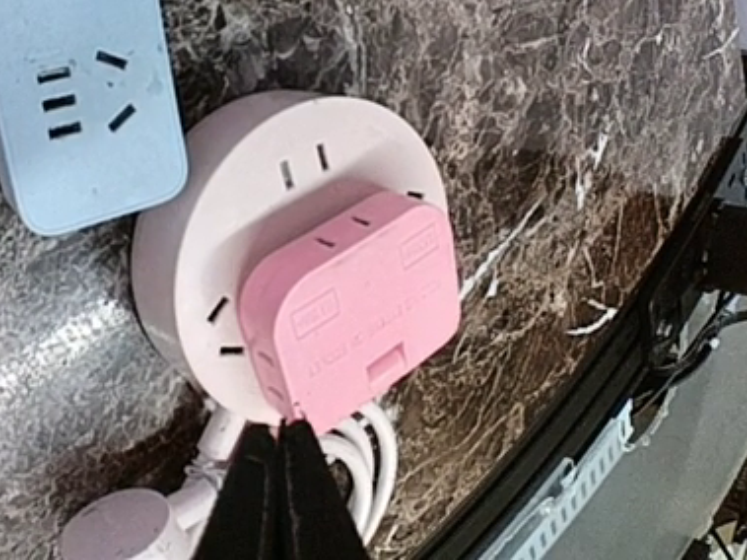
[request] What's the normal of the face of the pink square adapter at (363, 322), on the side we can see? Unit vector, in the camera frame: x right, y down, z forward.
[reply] x=0.68, y=0.31, z=-0.67
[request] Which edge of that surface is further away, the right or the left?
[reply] right
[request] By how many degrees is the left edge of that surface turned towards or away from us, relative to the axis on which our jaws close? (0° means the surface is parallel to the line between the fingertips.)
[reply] towards by 34°
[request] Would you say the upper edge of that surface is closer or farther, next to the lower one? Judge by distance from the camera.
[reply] closer
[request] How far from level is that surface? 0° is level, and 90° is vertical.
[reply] 3°
